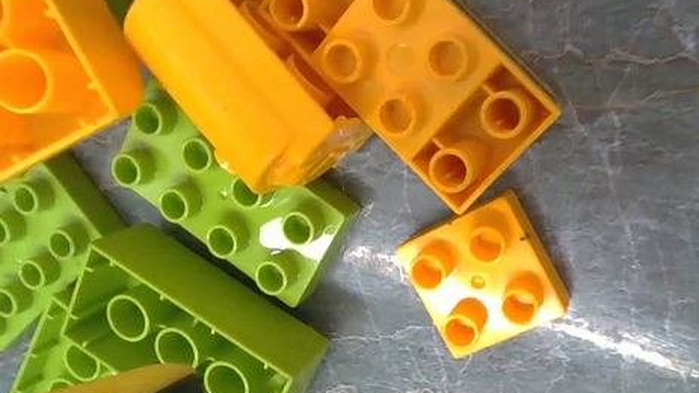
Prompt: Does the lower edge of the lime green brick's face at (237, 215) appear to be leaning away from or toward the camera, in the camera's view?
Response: Away

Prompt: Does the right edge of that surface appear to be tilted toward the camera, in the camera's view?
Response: Yep

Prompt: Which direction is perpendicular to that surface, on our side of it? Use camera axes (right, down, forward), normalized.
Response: (-0.44, 0.23, -0.87)

